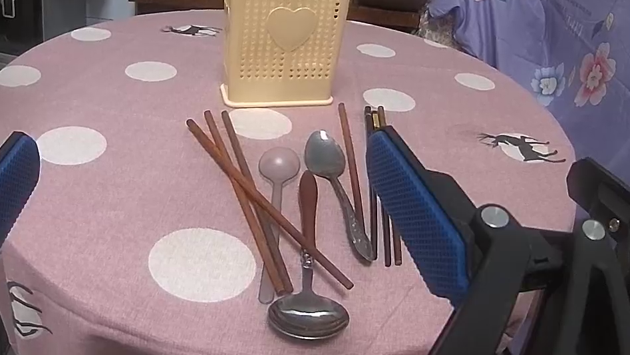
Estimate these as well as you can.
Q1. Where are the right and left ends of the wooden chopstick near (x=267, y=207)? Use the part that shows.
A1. (x=351, y=287) and (x=185, y=122)

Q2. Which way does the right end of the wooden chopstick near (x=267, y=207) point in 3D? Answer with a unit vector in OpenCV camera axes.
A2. x=0.66, y=0.54, z=-0.53

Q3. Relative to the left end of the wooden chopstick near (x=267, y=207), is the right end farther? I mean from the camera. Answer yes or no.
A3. No.

